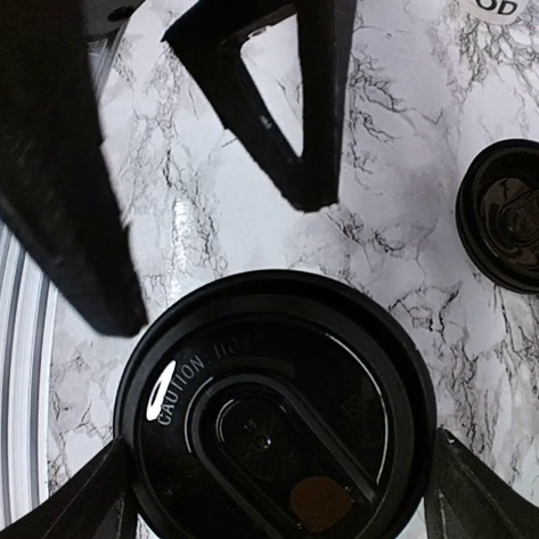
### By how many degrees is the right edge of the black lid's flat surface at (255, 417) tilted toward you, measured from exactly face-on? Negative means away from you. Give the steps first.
Normal (right, down, forward): (-0.07, -0.33, -0.94)
Result: 6

